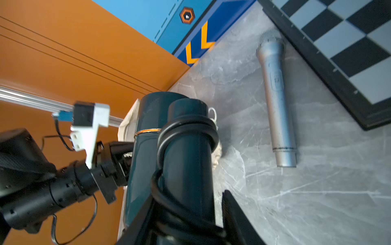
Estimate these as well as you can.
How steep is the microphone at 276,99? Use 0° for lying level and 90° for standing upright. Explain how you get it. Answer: Ends: upper 266,30; lower 286,167
Axis, lower to upper (right, down, forward): (0.02, -0.97, 0.26)
Up: (-0.74, -0.26, -0.62)
Result: 4°
